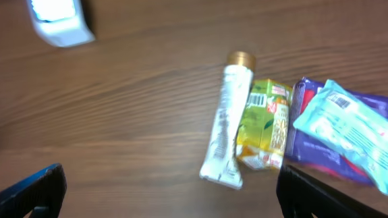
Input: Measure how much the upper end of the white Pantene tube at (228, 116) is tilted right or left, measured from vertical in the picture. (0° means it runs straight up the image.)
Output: Right by 14°
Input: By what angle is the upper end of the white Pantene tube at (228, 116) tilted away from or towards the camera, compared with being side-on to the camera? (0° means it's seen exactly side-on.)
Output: Away by 3°
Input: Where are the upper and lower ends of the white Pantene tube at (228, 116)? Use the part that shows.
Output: (244, 52) and (212, 182)
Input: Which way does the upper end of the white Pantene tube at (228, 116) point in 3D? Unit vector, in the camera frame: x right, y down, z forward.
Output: x=0.25, y=-0.97, z=0.05
